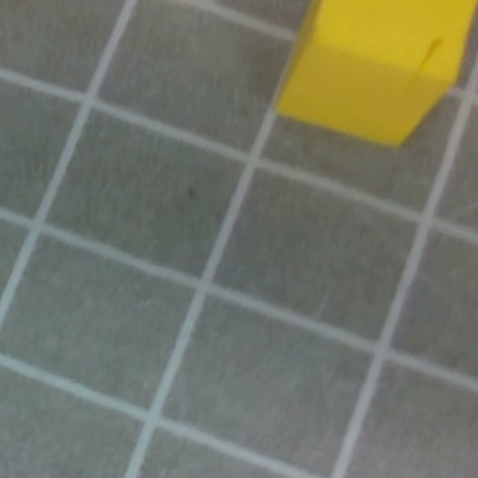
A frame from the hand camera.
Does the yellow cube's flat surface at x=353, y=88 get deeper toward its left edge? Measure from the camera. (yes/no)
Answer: yes
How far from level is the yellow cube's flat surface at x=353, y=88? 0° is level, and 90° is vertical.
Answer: 89 deg
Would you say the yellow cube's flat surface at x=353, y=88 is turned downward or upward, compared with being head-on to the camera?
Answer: down
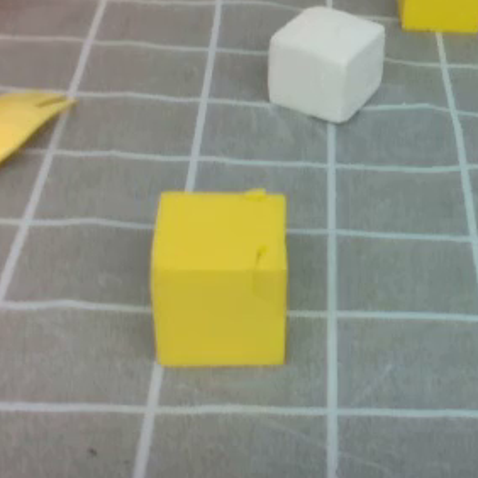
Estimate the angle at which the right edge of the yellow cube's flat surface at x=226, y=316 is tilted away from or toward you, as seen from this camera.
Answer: 2 deg toward
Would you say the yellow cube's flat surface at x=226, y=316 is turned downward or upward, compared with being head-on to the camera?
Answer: down
